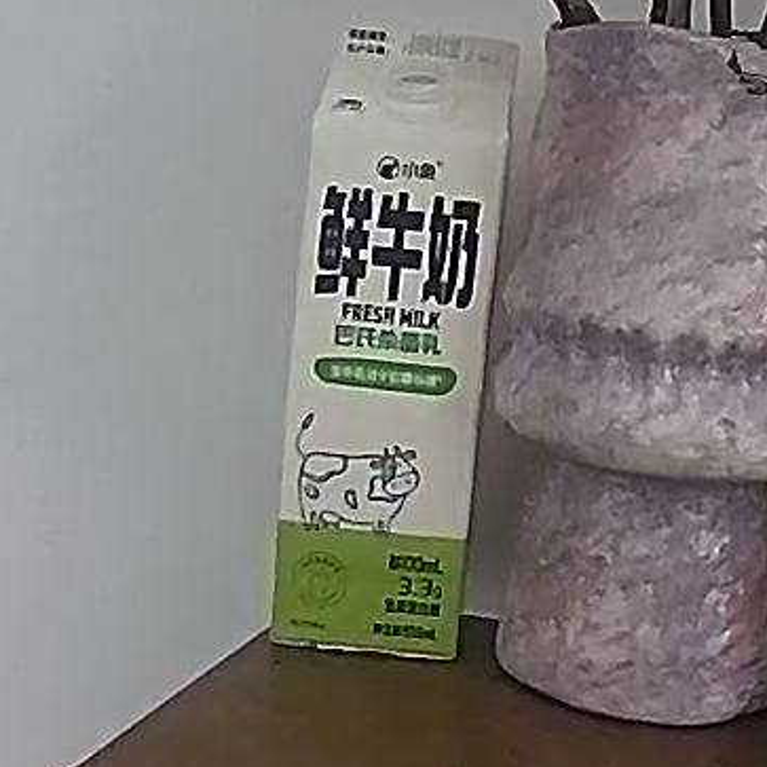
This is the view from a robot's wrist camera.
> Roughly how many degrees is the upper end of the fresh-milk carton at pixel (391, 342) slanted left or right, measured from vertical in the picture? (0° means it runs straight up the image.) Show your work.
Ends: upper (422, 32); lower (369, 653)
Result: Right by 5 degrees
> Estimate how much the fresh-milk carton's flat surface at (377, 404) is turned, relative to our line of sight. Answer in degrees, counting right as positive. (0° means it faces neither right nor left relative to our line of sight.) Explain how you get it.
Normal (right, down, forward): x=-0.10, y=0.14, z=-0.98
Result: -6
